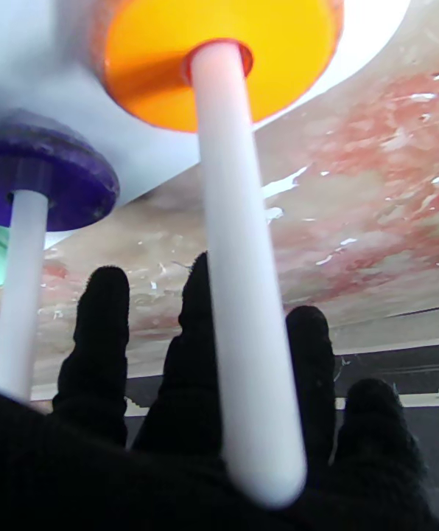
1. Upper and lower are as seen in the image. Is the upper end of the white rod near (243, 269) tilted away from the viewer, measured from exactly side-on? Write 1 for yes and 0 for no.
1
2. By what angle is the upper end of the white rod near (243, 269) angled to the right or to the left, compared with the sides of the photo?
to the left by 8 degrees
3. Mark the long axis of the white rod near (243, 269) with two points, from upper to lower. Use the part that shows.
(213, 43) and (274, 507)
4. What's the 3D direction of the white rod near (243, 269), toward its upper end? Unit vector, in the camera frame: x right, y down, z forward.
(-0.11, -0.96, 0.25)
